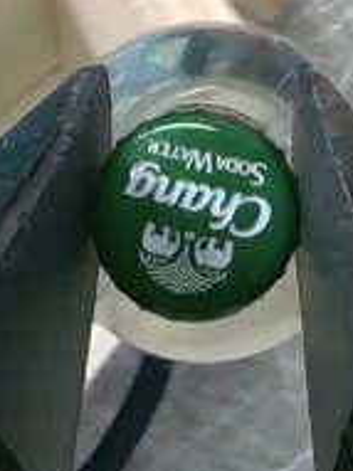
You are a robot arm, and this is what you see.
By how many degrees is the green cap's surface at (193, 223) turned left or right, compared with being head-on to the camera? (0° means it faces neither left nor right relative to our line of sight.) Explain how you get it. Normal (right, down, forward): (-0.13, 0.24, -0.96)
Result: 7 degrees left.
